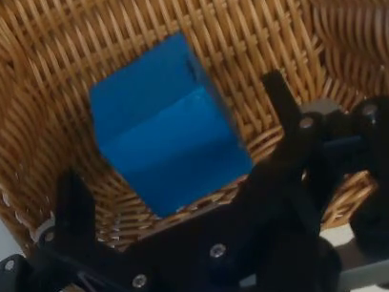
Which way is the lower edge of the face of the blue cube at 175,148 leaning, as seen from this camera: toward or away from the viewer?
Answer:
Away
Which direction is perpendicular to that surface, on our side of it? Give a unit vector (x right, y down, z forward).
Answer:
x=0.15, y=0.59, z=-0.79
